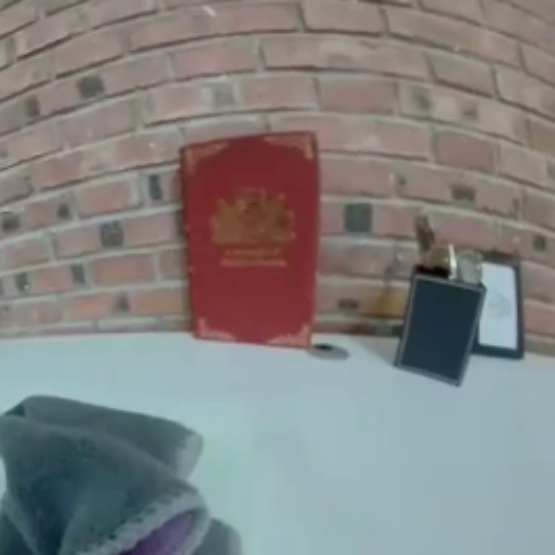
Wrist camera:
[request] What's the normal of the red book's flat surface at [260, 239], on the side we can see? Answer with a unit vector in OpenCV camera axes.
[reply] x=-0.08, y=0.17, z=-0.98
